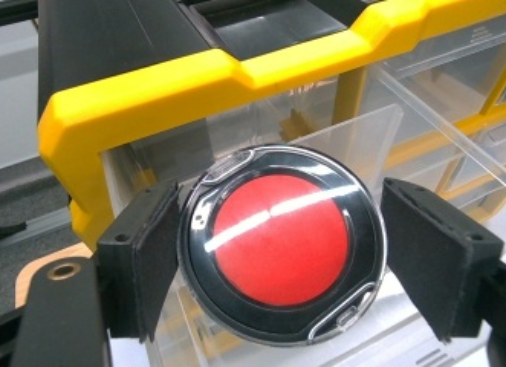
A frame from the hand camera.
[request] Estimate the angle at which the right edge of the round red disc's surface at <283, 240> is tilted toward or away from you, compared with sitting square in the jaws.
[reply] 0 degrees
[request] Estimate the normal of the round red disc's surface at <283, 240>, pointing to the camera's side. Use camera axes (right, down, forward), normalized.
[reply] x=0.03, y=-0.22, z=-0.98
